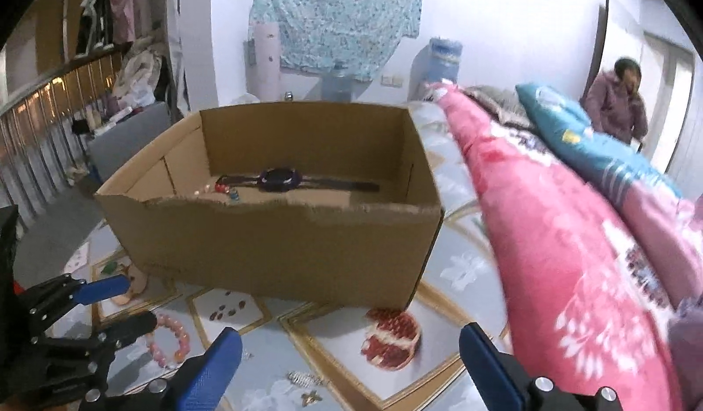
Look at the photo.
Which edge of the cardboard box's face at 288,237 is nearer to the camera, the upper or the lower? The upper edge.
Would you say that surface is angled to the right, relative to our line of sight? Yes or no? No.
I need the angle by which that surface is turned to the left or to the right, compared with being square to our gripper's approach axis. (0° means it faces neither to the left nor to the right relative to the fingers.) 6° to the left.
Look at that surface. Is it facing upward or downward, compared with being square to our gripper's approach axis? Downward.
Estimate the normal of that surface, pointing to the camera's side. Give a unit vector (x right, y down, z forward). [-0.08, 0.61, -0.79]
